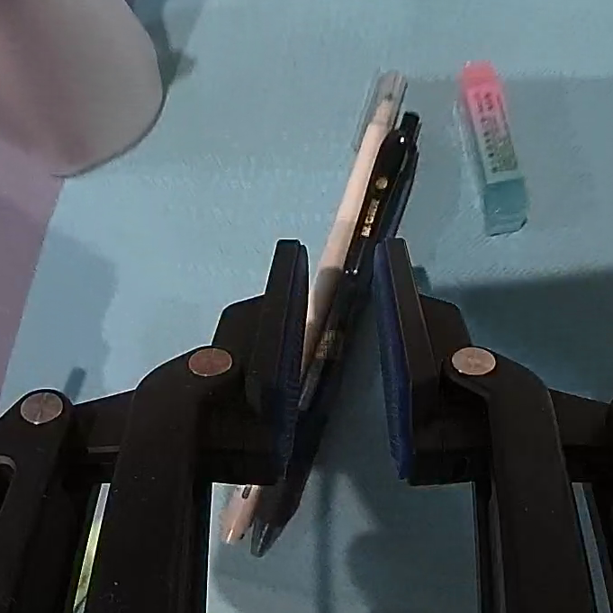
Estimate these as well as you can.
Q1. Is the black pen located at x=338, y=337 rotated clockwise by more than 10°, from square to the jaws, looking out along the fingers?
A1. Yes.

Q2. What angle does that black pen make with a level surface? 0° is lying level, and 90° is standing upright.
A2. 2°.

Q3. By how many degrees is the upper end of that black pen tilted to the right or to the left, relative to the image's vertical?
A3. 18° to the right.

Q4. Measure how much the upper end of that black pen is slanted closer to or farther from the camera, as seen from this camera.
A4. 1° farther from the camera.

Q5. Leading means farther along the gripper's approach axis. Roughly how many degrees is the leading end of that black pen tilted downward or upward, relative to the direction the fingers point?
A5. 51° upward.

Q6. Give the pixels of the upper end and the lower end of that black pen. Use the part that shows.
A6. x=408, y=111 and x=261, y=557

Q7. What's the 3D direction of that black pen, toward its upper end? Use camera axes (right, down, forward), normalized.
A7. [0.32, -0.95, 0.06]

